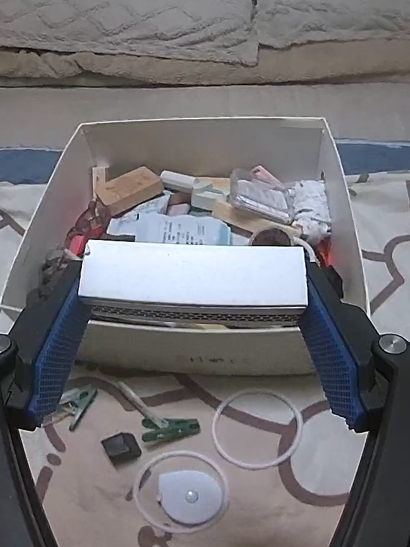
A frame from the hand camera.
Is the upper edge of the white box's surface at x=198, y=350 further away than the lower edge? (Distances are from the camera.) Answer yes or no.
No
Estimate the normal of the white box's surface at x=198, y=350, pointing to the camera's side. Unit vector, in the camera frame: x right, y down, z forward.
[-0.07, 0.85, -0.53]
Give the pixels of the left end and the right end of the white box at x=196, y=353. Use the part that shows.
x=79, y=342 and x=314, y=352
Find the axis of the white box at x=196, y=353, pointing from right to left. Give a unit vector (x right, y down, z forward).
[-0.99, -0.02, 0.10]
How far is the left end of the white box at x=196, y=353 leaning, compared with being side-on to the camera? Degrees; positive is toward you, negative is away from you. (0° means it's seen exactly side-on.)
-7
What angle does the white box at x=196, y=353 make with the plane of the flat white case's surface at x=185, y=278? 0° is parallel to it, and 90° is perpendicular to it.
7°
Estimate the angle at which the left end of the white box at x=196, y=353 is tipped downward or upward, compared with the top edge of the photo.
3° upward
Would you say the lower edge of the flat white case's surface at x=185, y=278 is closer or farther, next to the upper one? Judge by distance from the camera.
Closer
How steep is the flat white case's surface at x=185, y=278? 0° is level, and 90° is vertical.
11°
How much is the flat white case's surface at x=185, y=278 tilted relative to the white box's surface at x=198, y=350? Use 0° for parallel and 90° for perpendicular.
84°
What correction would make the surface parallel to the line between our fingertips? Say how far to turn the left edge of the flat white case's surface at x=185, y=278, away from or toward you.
Turn it 1° away from me
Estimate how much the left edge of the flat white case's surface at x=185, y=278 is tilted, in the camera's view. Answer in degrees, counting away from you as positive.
0
